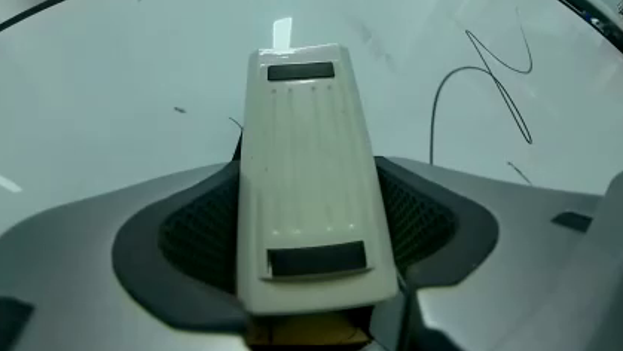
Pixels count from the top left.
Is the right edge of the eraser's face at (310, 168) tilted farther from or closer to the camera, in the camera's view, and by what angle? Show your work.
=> Normal (right, down, forward): [0.08, -0.17, -0.98]
Result: 4 degrees farther from the camera
